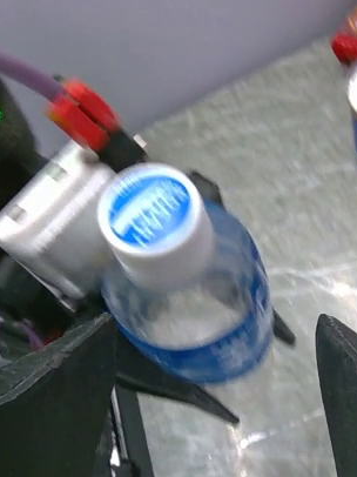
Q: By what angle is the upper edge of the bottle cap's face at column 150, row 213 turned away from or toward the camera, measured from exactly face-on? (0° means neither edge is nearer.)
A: Away from the camera by 30 deg.
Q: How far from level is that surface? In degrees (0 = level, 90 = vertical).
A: 16 deg.
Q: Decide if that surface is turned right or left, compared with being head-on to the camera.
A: Left.
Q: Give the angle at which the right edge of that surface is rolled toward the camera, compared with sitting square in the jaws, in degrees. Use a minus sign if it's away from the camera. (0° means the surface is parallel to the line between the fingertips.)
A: 2
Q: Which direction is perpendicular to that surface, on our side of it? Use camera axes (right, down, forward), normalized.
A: (-0.15, -0.44, -0.89)
